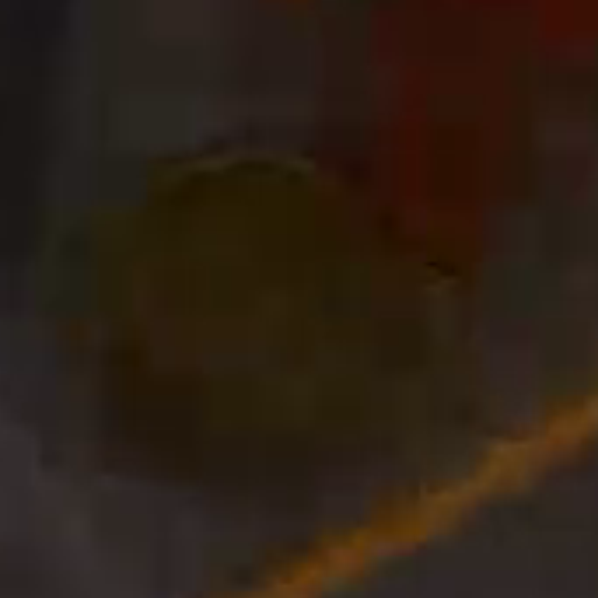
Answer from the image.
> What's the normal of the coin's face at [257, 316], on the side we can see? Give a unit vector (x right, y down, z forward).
(0.16, 0.15, -0.98)
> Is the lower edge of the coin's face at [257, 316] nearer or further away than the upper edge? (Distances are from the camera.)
Further away
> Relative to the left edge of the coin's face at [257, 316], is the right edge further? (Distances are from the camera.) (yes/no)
Yes
